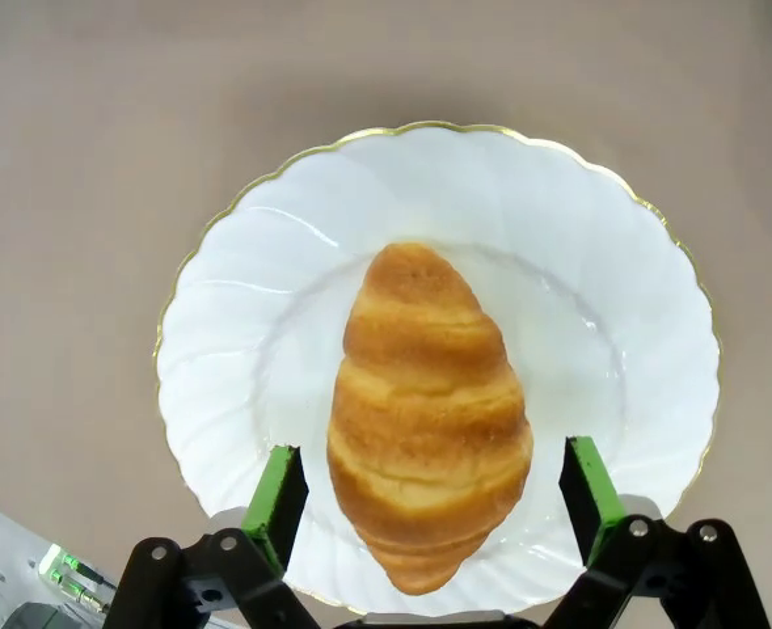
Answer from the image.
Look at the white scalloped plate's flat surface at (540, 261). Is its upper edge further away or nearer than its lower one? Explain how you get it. Normal (right, down, forward): x=-0.12, y=0.33, z=-0.94
Result: Nearer.
